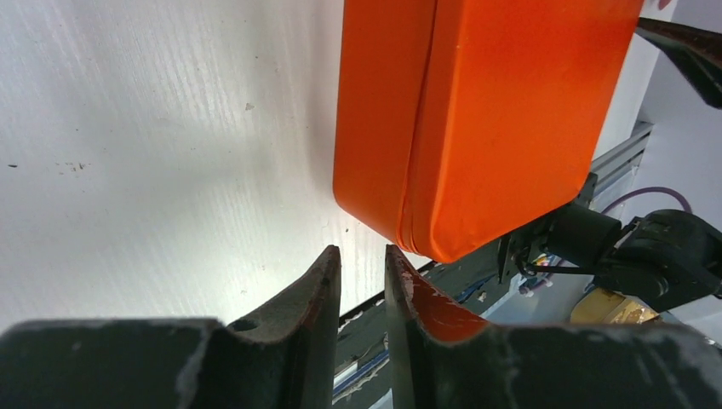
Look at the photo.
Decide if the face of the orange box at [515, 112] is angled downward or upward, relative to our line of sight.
down
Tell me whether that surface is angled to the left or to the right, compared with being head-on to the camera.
right
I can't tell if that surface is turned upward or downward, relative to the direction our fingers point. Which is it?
up
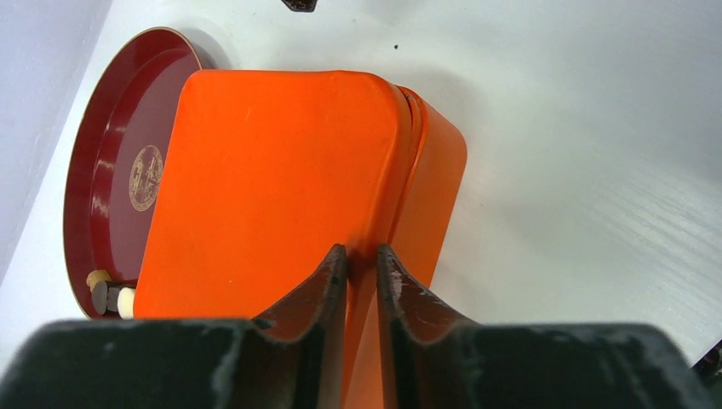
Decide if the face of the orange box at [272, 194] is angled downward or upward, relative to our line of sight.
up
